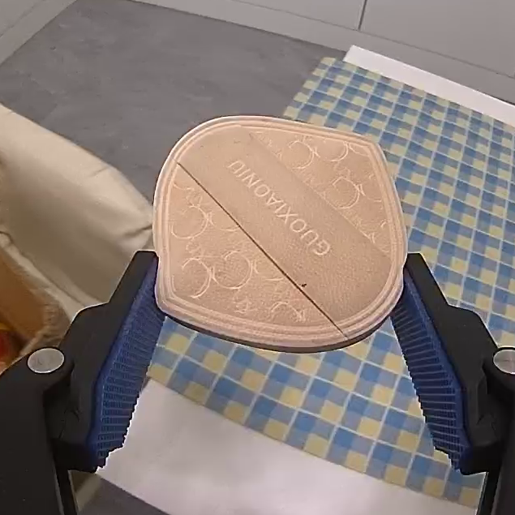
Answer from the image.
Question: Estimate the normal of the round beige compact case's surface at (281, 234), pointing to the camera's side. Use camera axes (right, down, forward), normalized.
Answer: x=-0.06, y=-0.38, z=-0.92

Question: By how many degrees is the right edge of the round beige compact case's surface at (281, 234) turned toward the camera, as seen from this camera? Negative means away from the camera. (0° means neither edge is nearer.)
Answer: 1

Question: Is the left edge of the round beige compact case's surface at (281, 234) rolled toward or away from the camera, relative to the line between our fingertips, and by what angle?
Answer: 2° away

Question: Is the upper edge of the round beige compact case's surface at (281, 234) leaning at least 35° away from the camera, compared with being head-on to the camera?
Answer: no

